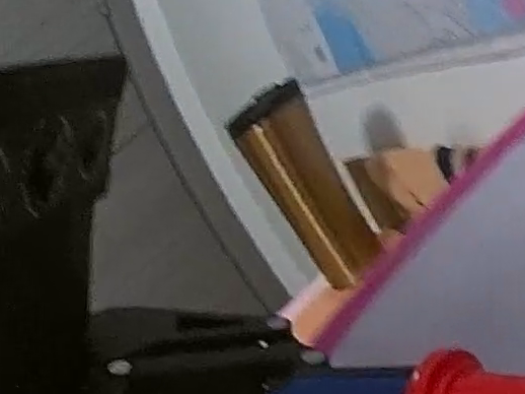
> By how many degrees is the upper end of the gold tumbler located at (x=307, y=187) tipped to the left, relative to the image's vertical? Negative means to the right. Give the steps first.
Ends: upper (x=256, y=97); lower (x=365, y=274)
Result: 31
